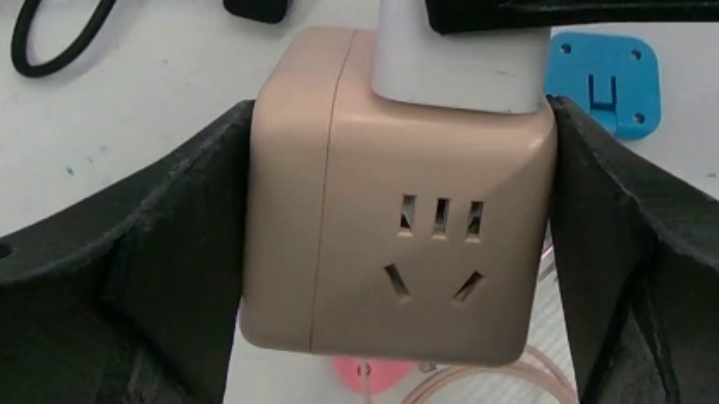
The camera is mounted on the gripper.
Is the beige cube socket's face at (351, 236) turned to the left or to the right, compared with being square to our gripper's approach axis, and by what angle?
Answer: To the left by 1°
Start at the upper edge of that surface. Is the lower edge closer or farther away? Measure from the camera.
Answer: Farther away
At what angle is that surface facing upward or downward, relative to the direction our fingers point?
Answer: Upward by 38°
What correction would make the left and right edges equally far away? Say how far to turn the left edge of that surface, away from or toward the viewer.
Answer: Turn it toward the viewer by 8°
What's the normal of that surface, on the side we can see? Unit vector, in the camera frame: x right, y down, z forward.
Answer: [-0.11, 0.46, -0.88]
